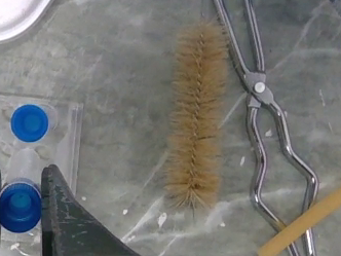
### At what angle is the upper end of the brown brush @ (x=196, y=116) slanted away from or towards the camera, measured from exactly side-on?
away by 4 degrees

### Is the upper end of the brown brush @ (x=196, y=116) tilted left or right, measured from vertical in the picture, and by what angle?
right by 4 degrees

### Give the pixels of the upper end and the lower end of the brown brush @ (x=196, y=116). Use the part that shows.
(x=202, y=23) and (x=190, y=207)

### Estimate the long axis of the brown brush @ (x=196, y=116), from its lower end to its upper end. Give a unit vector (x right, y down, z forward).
x=0.06, y=-1.00, z=0.03

